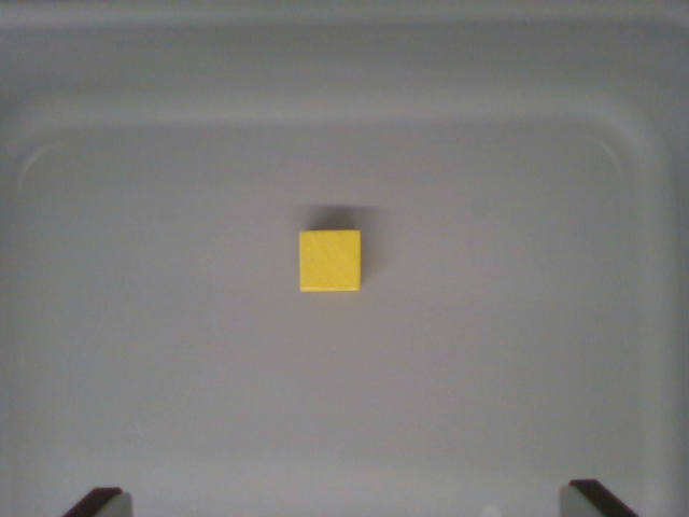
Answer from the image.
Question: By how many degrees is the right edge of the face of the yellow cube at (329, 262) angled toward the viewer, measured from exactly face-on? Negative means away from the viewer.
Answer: 0

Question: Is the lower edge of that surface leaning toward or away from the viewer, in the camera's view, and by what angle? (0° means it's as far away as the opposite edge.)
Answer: Toward by 5°

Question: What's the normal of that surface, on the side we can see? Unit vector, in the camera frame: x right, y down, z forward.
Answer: x=0.02, y=-0.09, z=-1.00

